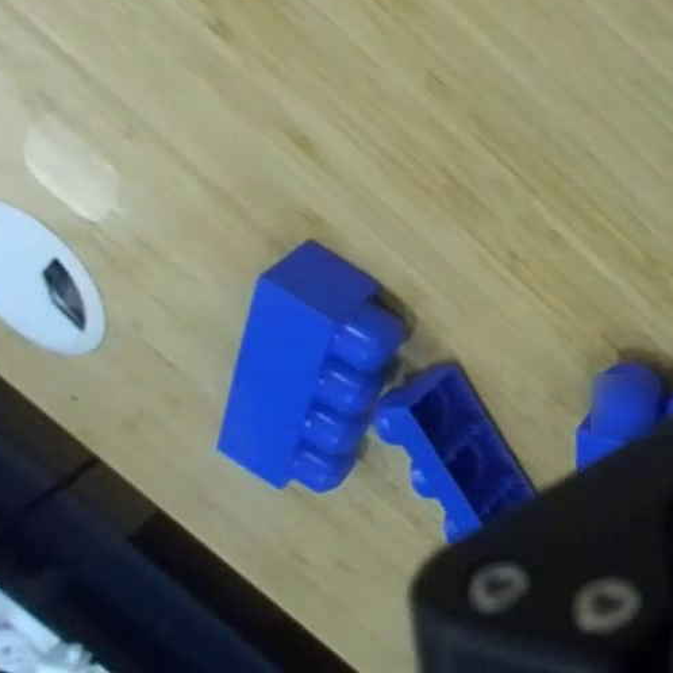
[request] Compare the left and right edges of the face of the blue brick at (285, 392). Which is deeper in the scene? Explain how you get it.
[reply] Normal (right, down, forward): (-0.58, 0.56, -0.59)
Result: the left edge
